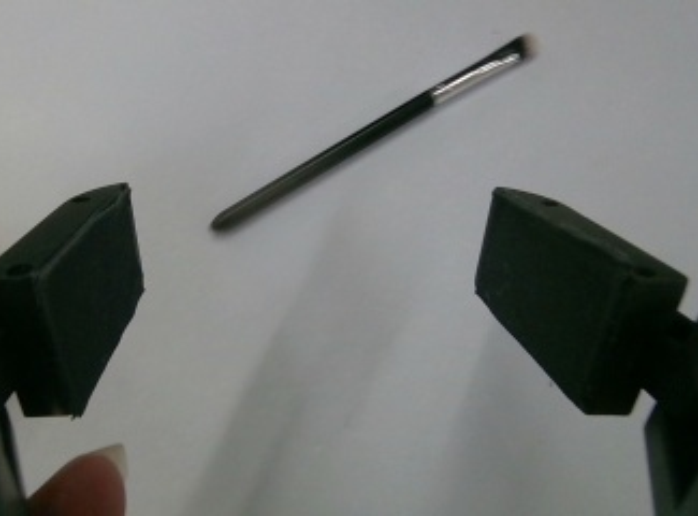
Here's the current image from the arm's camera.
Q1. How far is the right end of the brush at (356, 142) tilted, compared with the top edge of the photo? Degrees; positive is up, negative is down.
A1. 30

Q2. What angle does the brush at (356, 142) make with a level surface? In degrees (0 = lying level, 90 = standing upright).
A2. 2 degrees

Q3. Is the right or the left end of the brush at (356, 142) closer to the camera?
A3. the left end

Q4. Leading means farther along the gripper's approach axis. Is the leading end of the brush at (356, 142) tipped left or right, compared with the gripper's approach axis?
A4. right

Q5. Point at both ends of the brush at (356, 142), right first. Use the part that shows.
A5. (529, 42) and (212, 227)

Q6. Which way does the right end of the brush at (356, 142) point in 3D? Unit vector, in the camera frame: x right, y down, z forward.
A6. [0.82, -0.52, 0.24]

